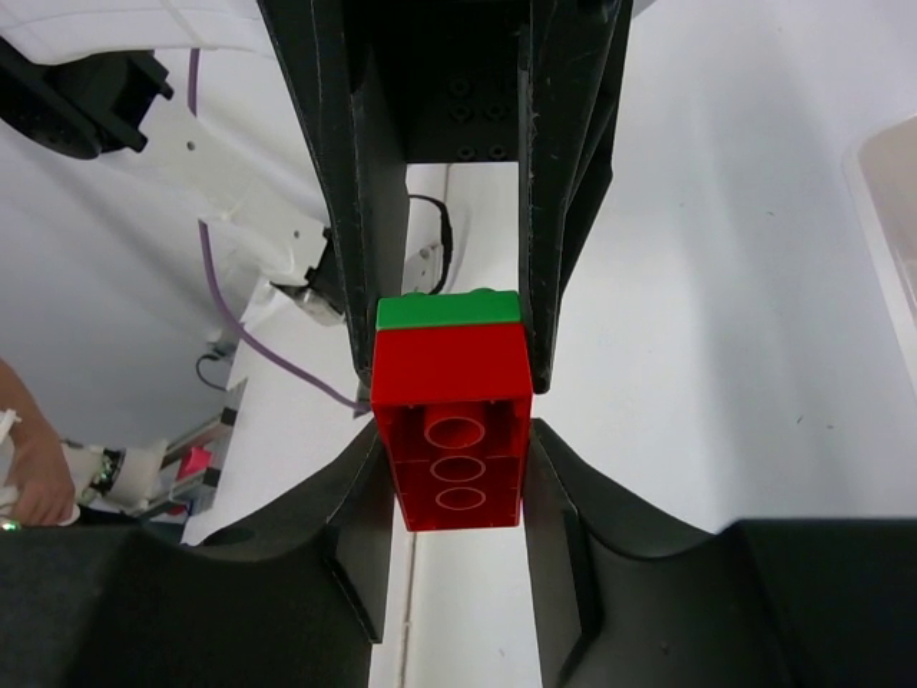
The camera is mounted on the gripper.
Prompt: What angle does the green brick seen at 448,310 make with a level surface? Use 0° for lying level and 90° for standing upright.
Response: 44 degrees

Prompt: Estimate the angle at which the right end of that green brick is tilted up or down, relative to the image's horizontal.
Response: 4 degrees up

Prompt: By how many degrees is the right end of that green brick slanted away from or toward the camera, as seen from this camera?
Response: 0 degrees

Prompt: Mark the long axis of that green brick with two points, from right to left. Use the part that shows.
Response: 520,305 and 376,314

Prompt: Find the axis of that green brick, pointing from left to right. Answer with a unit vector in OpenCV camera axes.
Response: [1.00, -0.06, 0.01]

